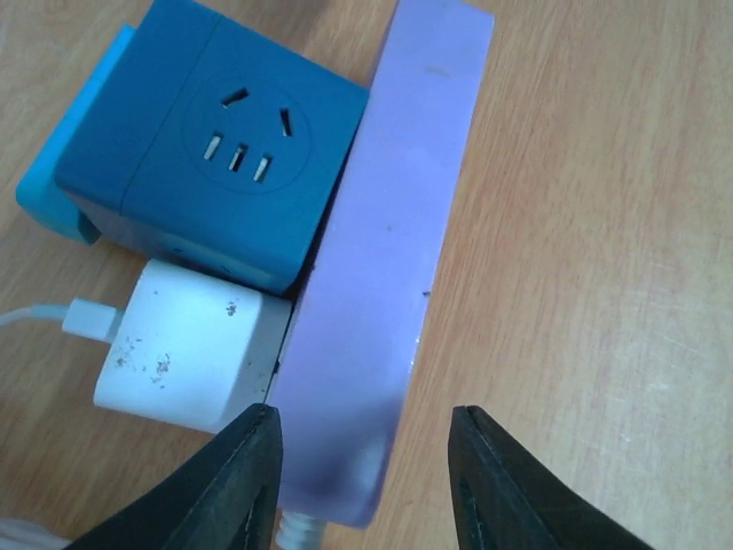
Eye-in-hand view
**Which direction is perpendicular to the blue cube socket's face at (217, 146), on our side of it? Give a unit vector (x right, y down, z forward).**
[0.26, -0.14, -0.95]

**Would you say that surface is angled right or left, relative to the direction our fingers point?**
right

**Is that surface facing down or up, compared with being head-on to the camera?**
up

